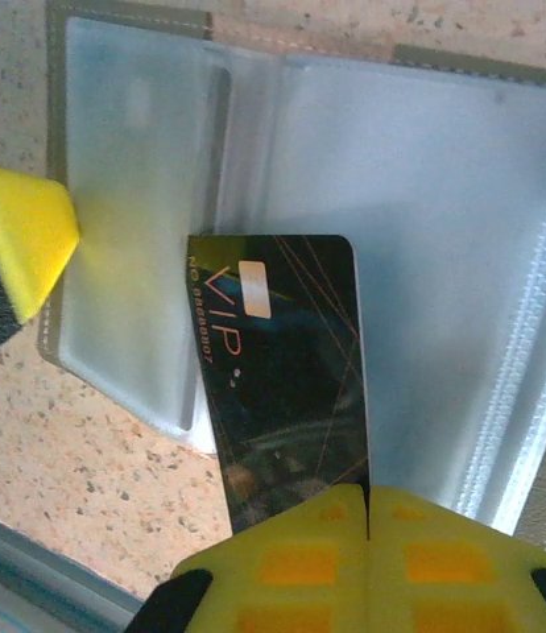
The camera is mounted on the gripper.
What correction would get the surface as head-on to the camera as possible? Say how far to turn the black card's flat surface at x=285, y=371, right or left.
Turn it right by 39 deg
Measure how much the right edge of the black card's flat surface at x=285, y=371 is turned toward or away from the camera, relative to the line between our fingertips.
Toward the camera by 29 deg
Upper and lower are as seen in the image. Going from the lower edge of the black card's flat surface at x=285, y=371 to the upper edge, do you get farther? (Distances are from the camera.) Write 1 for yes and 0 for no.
0
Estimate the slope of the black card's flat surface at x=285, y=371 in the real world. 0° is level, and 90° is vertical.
3 deg
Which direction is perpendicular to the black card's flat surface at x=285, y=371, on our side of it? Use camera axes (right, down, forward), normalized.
(-0.64, 0.16, -0.75)
